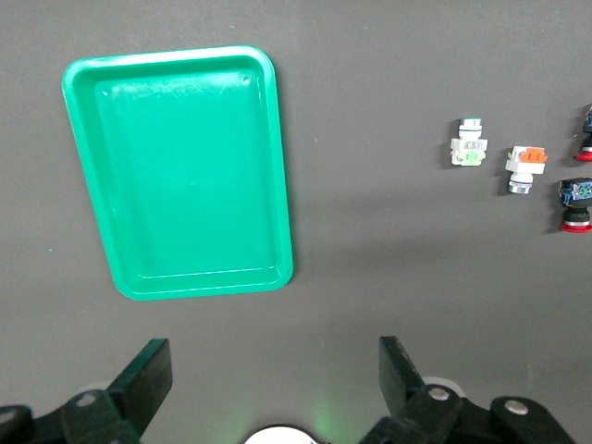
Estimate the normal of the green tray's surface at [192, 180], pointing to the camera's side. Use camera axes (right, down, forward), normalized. [0.01, 0.31, -0.95]
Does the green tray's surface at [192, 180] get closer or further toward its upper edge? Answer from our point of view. Closer.
